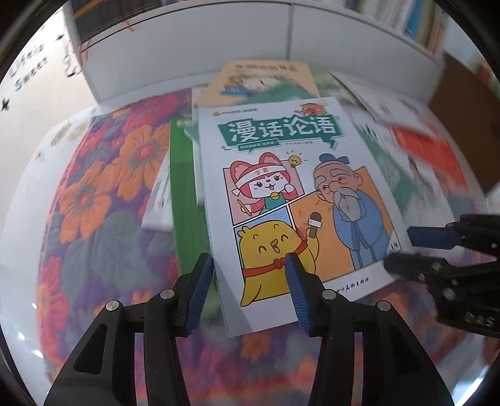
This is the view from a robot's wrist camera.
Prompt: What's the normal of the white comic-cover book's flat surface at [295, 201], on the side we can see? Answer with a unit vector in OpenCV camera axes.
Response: (-0.01, -0.44, -0.90)

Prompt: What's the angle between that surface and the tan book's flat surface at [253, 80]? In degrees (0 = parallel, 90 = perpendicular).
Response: 4°

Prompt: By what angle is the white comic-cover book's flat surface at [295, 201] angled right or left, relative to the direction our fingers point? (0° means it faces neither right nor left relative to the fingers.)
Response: left by 3°

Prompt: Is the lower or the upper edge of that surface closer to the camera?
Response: lower

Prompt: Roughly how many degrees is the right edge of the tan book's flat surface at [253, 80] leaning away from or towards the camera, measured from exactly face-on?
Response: towards by 4°

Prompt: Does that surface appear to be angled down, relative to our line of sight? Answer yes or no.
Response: no

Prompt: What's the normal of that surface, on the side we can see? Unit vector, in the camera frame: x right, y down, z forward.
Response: (-0.04, -0.51, -0.86)

